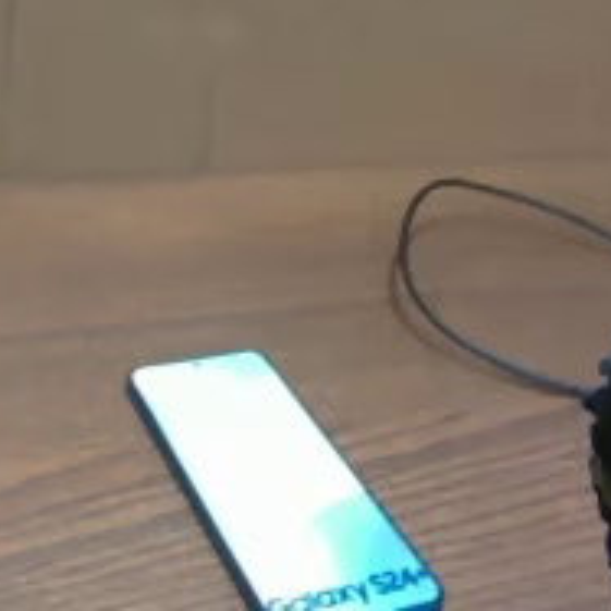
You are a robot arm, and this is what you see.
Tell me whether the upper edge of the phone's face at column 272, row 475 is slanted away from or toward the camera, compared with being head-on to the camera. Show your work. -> Normal (right, down, forward): x=0.17, y=-0.81, z=-0.56
Result: away
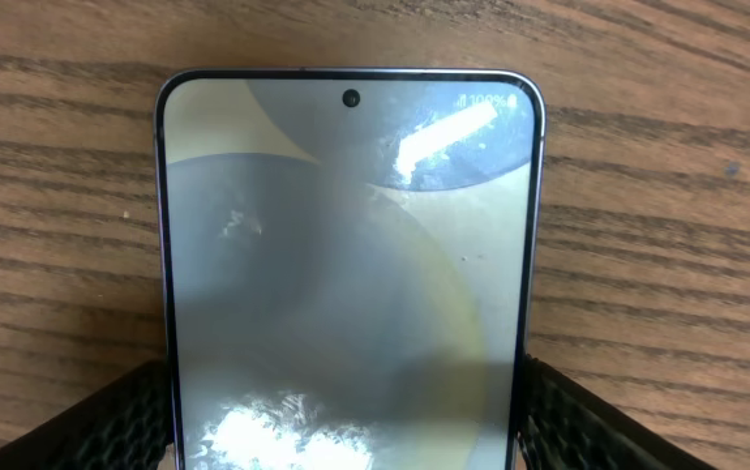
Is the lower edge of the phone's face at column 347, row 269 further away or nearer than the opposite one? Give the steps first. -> Normal (right, down, forward): x=0.11, y=0.16, z=-0.98
Result: further away
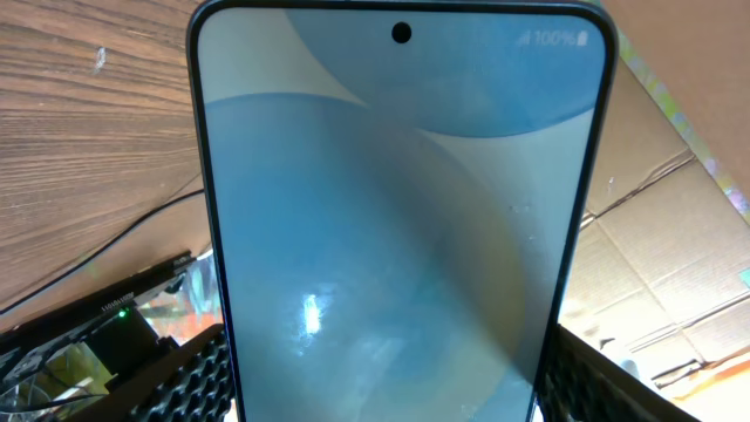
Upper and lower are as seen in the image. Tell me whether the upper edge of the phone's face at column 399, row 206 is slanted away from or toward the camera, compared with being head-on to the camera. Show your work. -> Normal (right, down, forward): x=-0.06, y=0.34, z=-0.94
Result: toward
